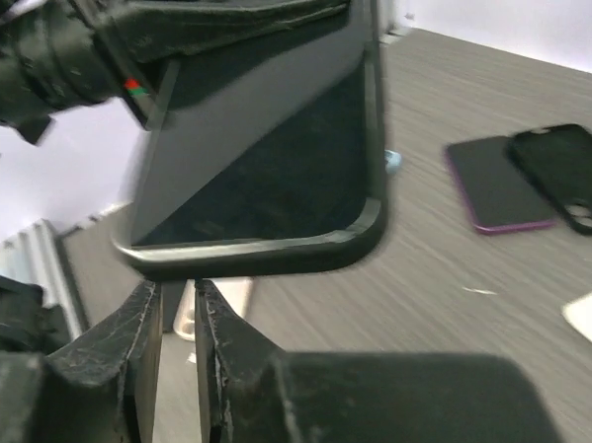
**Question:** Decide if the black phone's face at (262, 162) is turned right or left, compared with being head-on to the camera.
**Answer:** Left.

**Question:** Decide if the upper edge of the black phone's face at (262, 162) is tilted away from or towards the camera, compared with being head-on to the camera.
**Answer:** Away.

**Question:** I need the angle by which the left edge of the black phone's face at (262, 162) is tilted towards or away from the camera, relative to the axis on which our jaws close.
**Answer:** 25° away.

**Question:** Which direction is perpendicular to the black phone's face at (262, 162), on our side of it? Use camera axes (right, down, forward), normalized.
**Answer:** (-0.23, -0.58, -0.78)

